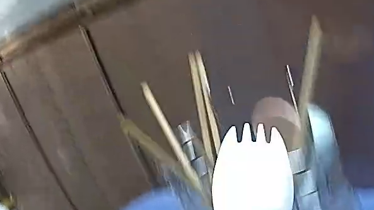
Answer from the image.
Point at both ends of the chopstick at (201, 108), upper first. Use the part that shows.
(191, 52) and (211, 164)
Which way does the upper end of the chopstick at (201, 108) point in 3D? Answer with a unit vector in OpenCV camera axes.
[-0.18, -0.98, 0.03]
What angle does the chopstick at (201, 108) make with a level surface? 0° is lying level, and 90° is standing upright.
68°
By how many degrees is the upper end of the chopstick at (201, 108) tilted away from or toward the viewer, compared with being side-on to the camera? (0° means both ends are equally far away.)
away by 1°
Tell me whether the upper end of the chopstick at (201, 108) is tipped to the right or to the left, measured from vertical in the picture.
left
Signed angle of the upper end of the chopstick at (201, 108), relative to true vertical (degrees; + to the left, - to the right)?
-12
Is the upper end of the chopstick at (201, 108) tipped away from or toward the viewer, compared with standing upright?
away
